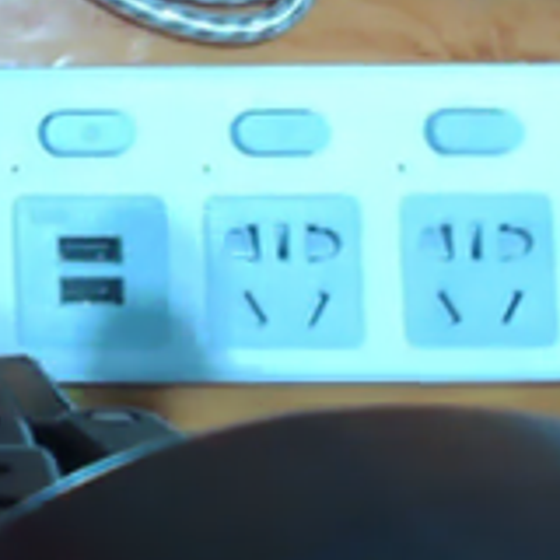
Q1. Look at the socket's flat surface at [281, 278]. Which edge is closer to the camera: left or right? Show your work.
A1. Normal (right, down, forward): x=0.30, y=0.10, z=-0.95
Result: The left edge.

